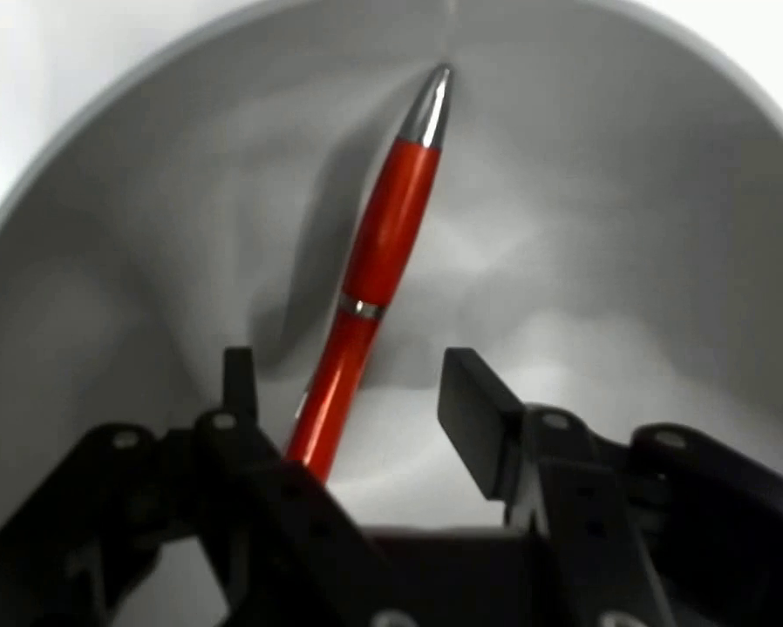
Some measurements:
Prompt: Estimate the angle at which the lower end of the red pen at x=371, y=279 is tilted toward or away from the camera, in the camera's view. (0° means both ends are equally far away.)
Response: 19° away

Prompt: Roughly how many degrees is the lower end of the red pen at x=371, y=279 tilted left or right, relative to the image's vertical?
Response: 19° left

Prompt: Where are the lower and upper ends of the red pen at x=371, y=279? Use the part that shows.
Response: x=302, y=476 and x=446, y=65

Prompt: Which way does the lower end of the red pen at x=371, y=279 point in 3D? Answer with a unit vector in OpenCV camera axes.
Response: (-0.32, 0.89, 0.33)

